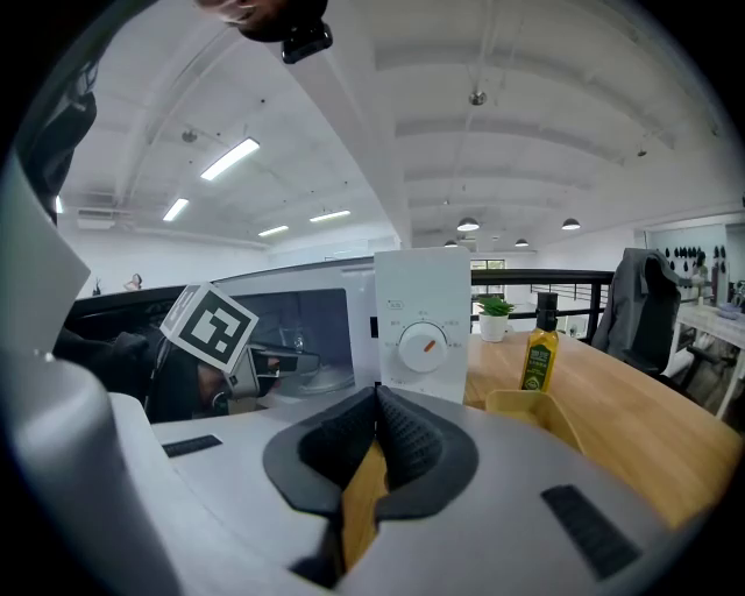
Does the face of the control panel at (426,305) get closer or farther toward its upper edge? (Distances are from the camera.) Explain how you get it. Normal (right, down, forward): [-0.30, 0.15, -0.94]
Result: Closer
